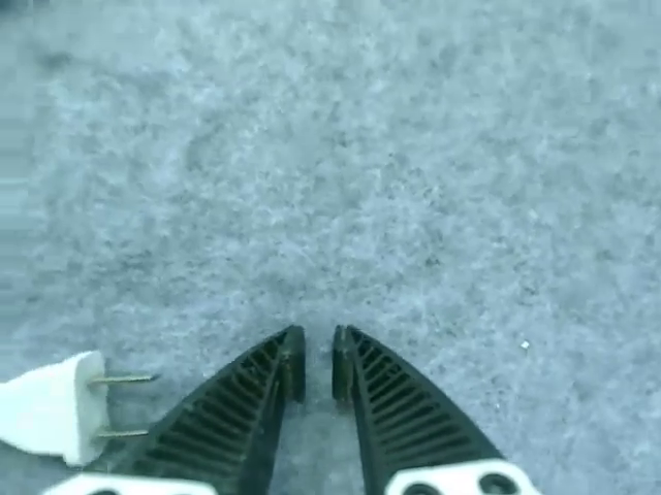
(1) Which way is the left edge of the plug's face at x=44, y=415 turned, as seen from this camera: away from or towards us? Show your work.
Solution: Normal (right, down, forward): (-0.10, 0.01, -1.00)
Result: Away
